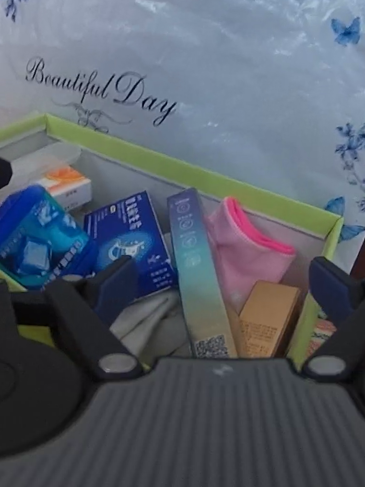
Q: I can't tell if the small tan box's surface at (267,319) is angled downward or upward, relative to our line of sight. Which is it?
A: upward
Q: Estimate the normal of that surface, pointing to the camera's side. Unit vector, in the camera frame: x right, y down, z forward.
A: (-0.06, -0.76, -0.65)
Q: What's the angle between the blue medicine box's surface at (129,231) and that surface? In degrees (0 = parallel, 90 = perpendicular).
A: 17 degrees
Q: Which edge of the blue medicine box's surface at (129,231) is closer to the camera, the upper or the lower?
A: the lower edge
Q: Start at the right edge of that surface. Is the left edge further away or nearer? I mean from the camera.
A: further away
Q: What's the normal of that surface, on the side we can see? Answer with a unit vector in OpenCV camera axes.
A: (-0.32, -0.78, -0.53)
